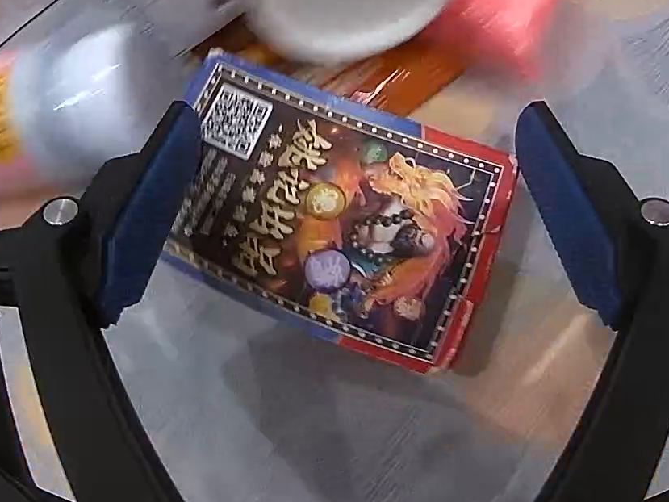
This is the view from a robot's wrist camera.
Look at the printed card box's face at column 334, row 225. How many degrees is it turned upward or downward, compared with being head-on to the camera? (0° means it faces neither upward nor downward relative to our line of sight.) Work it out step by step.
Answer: Normal (right, down, forward): x=-0.17, y=0.01, z=-0.99
Result: Upward by 3°.
